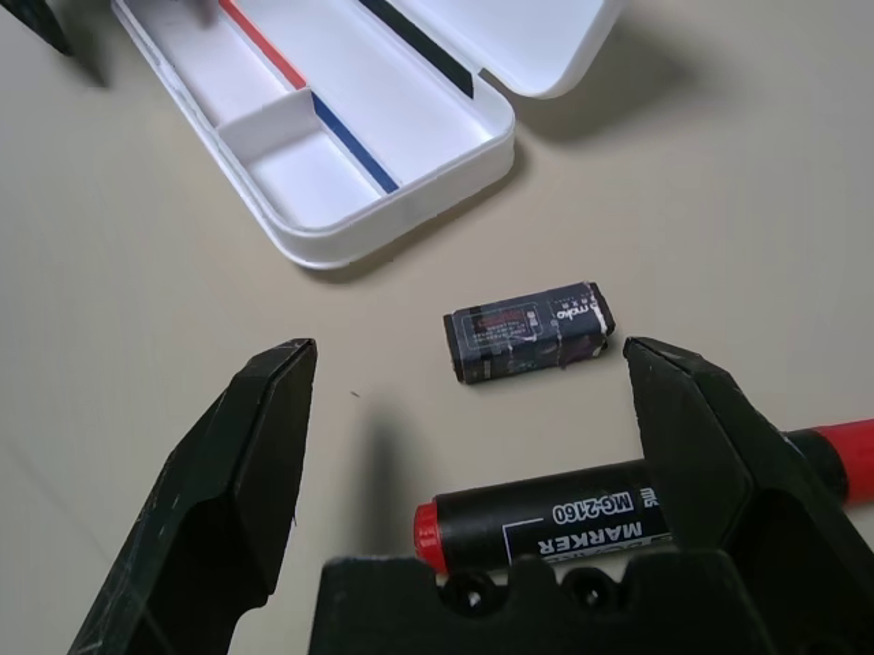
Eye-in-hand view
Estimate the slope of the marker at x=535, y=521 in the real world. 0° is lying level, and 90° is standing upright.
3°
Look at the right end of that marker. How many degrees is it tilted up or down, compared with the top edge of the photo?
8° up
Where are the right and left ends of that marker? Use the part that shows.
x=661, y=502 and x=414, y=539
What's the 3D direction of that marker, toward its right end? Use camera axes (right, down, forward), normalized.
x=0.98, y=-0.17, z=-0.06
